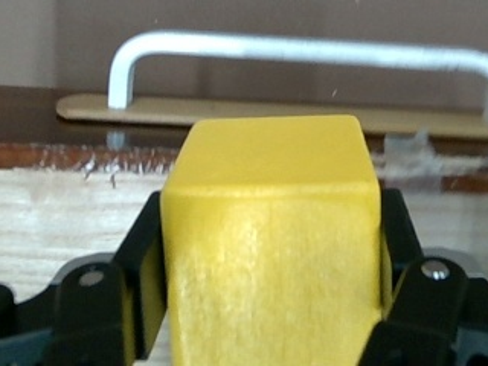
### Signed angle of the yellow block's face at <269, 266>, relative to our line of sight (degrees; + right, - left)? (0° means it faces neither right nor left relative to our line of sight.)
0

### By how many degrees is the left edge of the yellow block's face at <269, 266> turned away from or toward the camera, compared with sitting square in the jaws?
Toward by 3°

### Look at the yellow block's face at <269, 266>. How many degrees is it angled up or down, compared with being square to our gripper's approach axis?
0°

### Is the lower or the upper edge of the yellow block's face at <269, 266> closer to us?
Upper

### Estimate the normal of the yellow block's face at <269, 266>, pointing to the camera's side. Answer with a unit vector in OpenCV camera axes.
x=-0.05, y=0.40, z=-0.92

